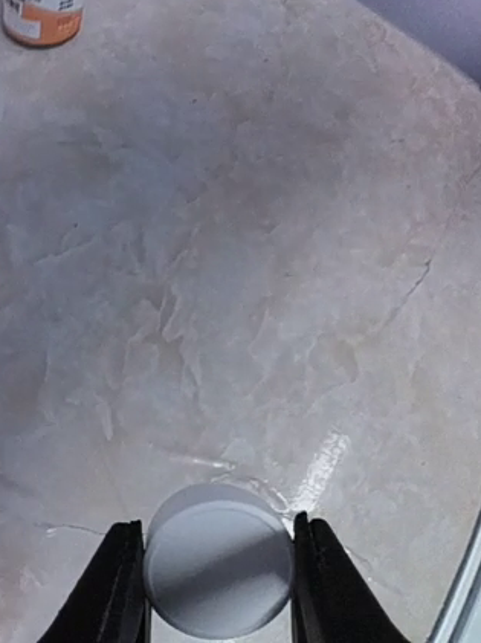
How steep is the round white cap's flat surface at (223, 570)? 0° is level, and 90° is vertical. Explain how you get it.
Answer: Normal (right, down, forward): [0.03, -0.12, -0.99]
Up: [0.33, -0.35, -0.88]
Result: 23 degrees
